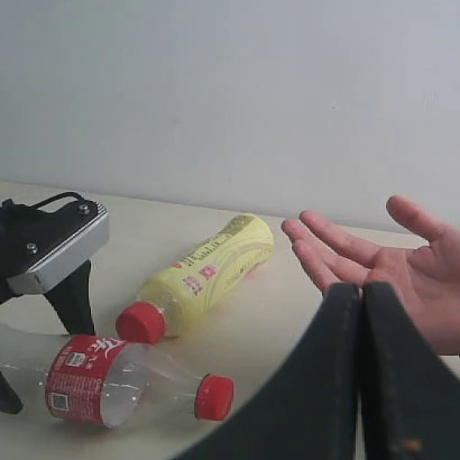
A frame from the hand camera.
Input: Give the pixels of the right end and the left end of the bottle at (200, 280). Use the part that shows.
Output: (268, 226) and (122, 340)
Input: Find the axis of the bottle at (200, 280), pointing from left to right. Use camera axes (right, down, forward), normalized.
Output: x=0.58, y=-0.41, z=0.71
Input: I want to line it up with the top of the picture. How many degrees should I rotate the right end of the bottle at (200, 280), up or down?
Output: Turn it down by 38 degrees.
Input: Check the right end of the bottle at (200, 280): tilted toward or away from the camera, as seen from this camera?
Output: Away from the camera.
